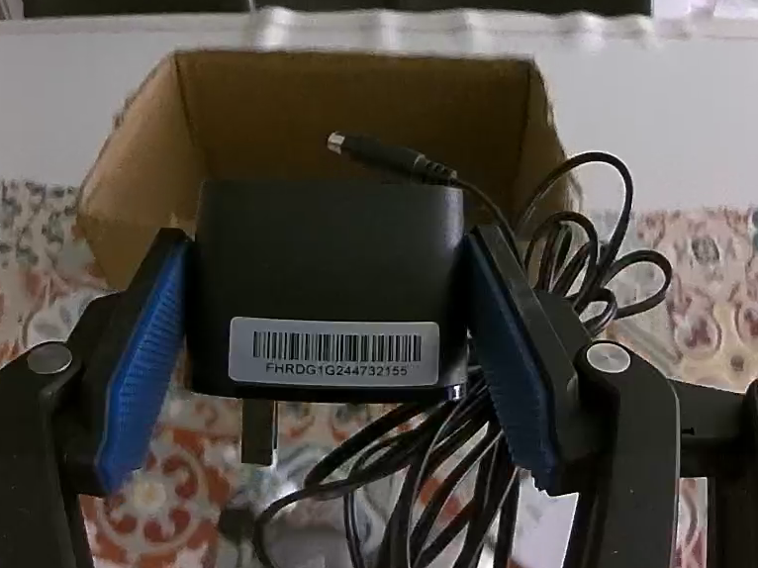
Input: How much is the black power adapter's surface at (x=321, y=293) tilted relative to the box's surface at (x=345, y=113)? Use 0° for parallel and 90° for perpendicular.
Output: 59 degrees
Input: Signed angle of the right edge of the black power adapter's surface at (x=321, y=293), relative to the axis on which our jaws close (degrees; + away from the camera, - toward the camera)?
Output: 1
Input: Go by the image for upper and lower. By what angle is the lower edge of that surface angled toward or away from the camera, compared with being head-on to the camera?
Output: 3 degrees toward
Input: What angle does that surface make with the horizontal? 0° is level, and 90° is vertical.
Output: 32 degrees
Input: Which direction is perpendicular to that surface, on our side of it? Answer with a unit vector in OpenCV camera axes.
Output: [0.11, -0.06, -0.99]
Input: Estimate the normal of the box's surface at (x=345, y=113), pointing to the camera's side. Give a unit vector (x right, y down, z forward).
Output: [-0.10, 0.81, -0.58]
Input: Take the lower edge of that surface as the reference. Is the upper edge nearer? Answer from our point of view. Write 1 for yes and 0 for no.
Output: 1
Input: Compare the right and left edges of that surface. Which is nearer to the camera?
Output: right
